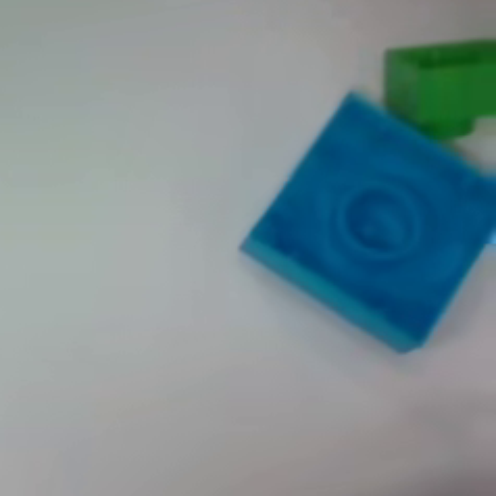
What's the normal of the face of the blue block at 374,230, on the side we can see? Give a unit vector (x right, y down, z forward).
x=0.21, y=-0.15, z=-0.97

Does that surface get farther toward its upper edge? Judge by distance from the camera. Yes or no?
Yes.

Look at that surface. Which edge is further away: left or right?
The right edge.

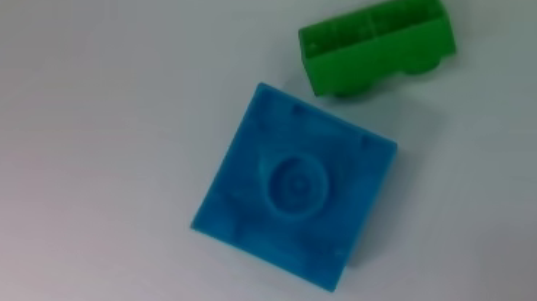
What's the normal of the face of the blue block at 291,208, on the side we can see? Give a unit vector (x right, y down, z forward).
x=-0.12, y=0.02, z=-0.99

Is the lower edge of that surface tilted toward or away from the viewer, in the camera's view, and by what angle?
5 degrees away from the viewer.

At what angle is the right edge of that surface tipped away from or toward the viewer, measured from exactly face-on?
5 degrees toward the viewer.

